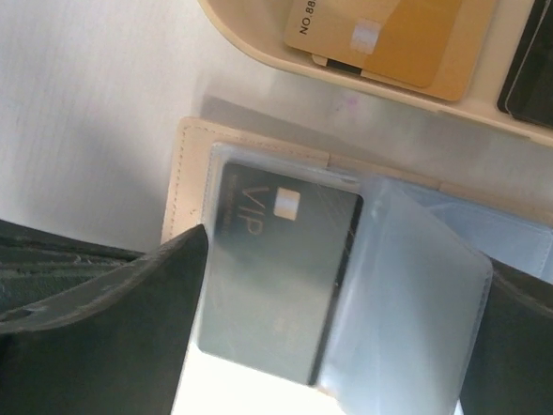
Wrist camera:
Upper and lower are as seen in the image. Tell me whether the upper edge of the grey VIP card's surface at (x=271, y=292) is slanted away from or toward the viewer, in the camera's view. Toward.
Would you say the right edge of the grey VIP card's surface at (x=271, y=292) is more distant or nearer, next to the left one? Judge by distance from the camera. Nearer.
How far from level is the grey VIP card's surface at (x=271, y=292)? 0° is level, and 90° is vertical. 8°.
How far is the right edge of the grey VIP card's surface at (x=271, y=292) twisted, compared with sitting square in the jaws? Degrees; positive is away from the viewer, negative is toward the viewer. -8
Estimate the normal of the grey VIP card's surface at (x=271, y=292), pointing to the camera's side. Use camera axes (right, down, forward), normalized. x=-0.23, y=0.37, z=-0.90
